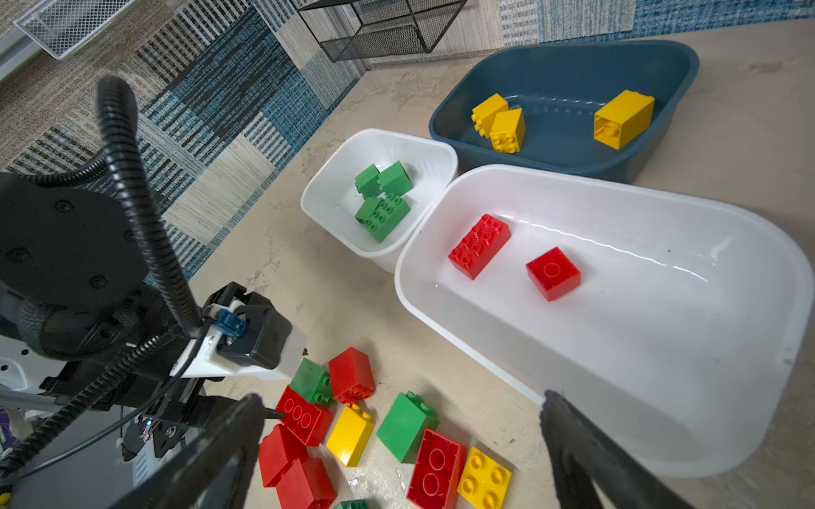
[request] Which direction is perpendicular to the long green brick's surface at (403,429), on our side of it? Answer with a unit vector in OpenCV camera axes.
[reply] (-0.46, -0.52, -0.72)
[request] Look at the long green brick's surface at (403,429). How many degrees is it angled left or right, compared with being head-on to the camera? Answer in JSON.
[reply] {"direction": "left", "degrees": 28}
